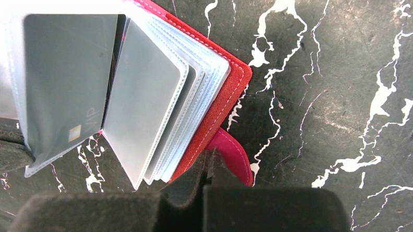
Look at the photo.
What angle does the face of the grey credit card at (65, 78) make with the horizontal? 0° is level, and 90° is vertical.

89 deg.

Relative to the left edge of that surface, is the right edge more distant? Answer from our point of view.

Yes.

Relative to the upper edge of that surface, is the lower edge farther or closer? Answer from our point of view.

Farther.

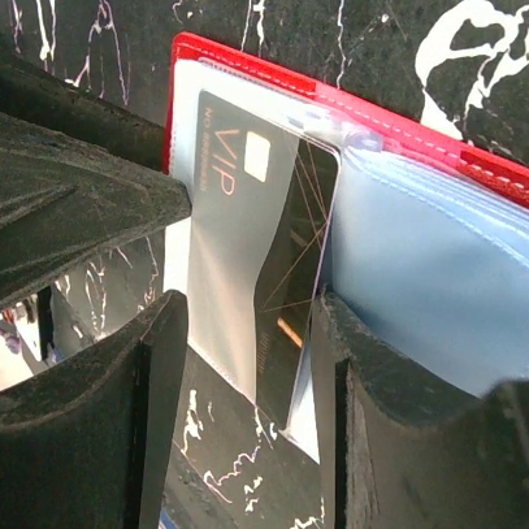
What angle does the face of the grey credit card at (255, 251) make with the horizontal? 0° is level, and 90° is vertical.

1 deg.

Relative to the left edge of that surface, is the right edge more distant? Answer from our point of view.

No.

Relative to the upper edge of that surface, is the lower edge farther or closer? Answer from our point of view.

Farther.

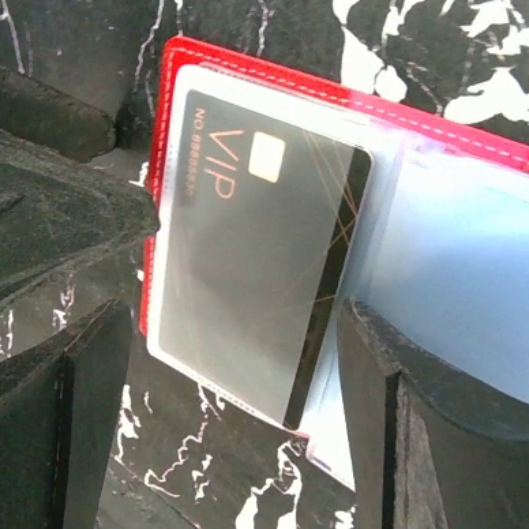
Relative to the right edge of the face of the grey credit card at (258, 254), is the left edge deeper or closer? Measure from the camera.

Deeper.

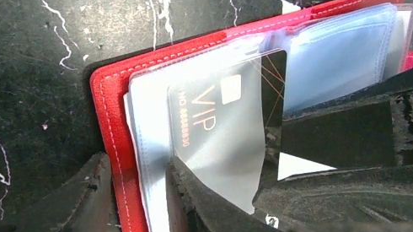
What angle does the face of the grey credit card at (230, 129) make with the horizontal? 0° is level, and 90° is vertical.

4 deg.

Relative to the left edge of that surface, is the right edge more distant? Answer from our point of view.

Yes.

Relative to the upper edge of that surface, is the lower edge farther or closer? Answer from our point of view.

Farther.

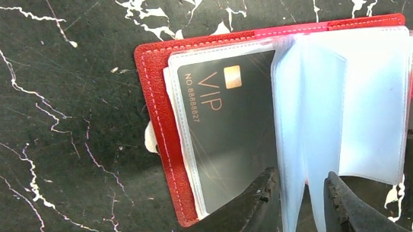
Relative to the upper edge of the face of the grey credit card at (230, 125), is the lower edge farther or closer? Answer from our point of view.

Farther.

